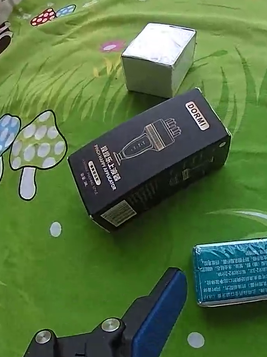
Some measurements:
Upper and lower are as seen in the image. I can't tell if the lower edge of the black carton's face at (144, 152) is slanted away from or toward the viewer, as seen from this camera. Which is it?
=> Toward
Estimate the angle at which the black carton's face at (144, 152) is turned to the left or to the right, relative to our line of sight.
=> Left by 13 degrees
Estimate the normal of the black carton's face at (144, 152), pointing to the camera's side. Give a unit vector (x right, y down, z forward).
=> [-0.24, -0.35, -0.91]
